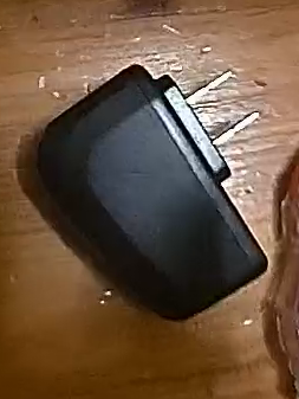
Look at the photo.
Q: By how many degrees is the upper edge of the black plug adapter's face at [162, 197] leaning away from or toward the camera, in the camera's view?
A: Toward the camera by 3°
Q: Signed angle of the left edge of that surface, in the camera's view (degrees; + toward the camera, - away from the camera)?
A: 11
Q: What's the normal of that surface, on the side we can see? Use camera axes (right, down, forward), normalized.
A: x=0.17, y=0.06, z=-0.98
